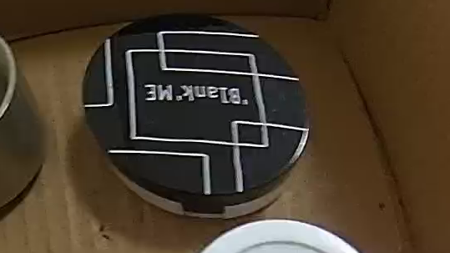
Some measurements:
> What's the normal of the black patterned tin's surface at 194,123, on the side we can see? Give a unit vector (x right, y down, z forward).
[0.06, -0.47, -0.88]
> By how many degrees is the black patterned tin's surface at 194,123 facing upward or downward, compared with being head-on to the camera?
upward by 28 deg
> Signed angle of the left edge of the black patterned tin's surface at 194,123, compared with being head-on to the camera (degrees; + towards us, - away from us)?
0
